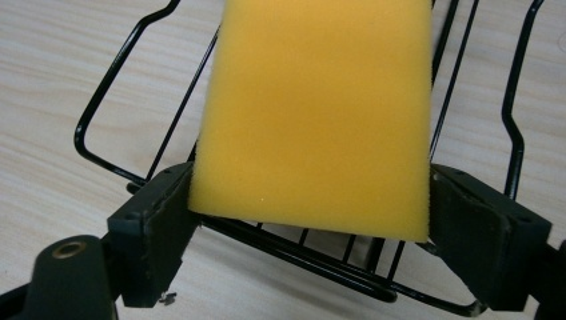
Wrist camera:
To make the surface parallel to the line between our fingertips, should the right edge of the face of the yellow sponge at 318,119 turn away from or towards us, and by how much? turn it 3 degrees away from us
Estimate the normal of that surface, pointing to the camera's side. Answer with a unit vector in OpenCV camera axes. (-0.05, -0.01, -1.00)
